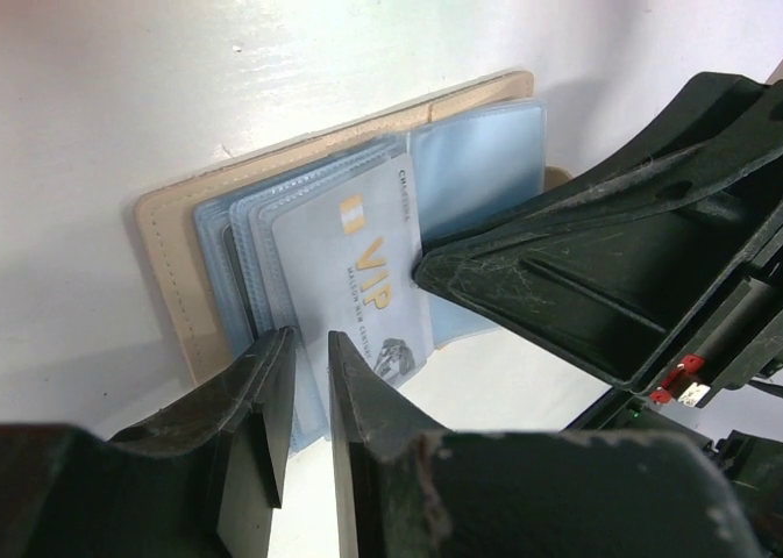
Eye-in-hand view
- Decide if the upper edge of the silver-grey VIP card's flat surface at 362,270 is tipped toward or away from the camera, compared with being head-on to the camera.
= toward
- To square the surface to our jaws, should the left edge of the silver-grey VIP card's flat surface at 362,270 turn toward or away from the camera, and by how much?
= turn it 38° away from the camera
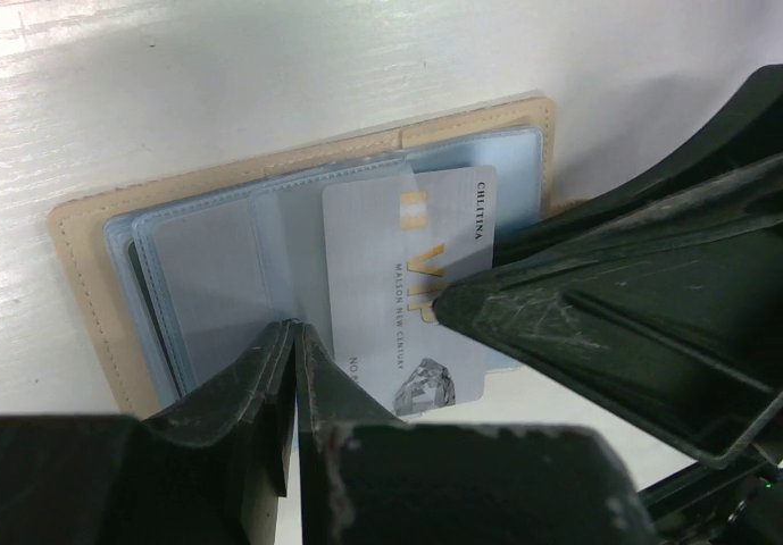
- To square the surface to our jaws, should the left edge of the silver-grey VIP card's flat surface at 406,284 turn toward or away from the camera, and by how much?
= turn it 14° away from the camera
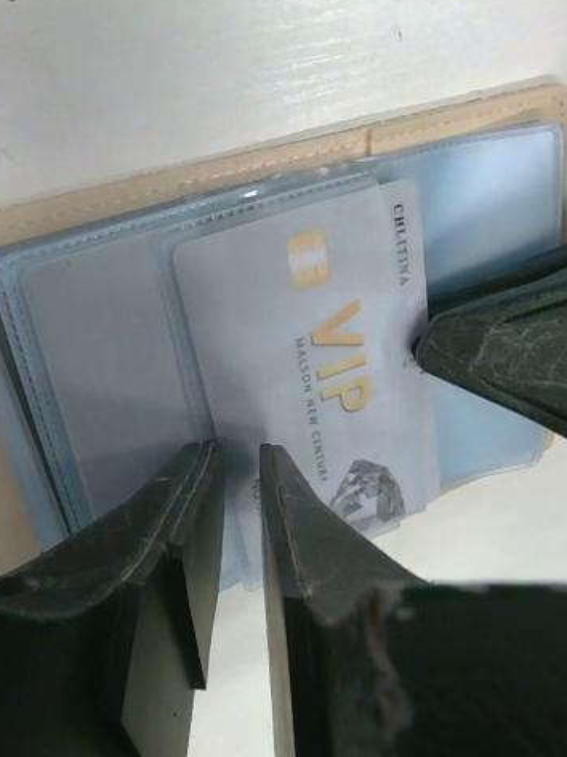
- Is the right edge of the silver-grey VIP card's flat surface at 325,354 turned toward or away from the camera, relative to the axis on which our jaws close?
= away
